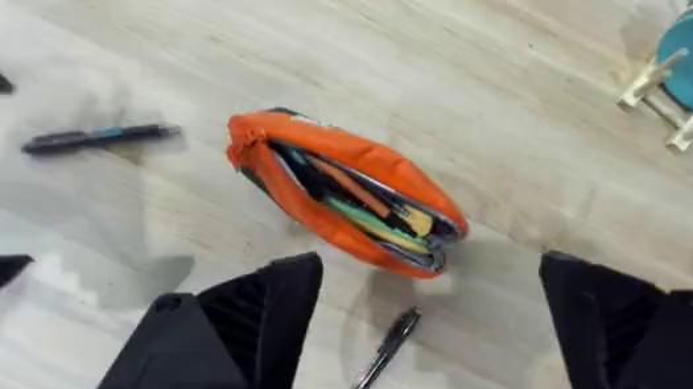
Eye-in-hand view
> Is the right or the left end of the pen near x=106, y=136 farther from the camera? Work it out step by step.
Ends: right x=180, y=127; left x=21, y=146
Axis, left to right (right, down, forward): [0.99, -0.14, -0.07]
Result: Left.
